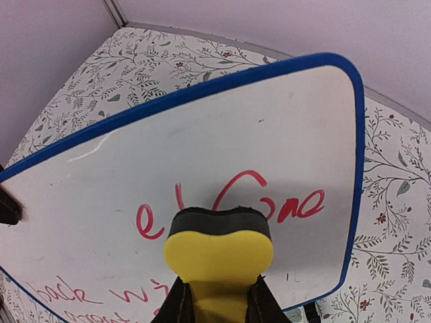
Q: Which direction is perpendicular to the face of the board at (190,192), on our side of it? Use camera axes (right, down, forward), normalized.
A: [0.06, 0.39, -0.92]
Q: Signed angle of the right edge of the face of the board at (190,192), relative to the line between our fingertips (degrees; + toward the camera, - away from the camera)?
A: -3
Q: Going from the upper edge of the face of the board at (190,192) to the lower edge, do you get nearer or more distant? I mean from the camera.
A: More distant
